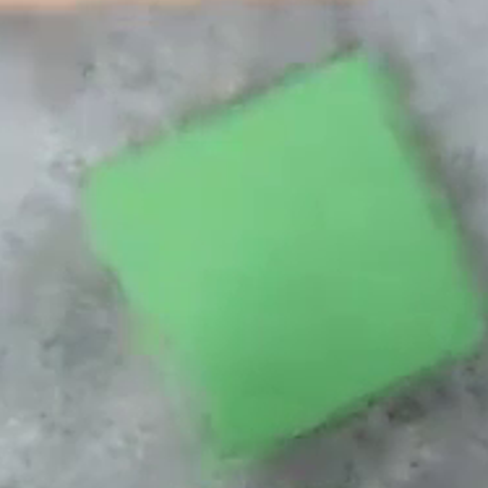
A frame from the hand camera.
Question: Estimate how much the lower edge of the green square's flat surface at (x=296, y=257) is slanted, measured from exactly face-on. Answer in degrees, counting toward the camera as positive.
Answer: 4

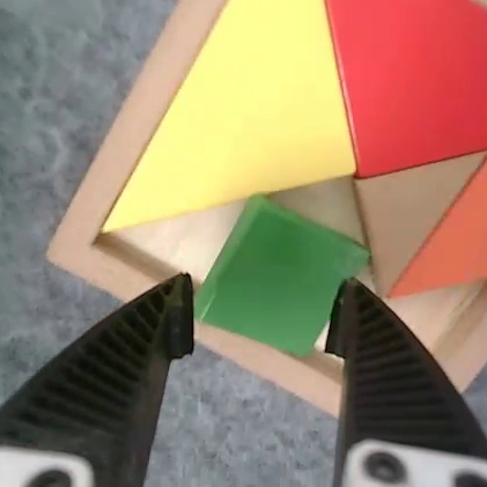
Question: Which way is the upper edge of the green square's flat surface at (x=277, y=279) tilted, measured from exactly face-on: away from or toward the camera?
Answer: Toward the camera.

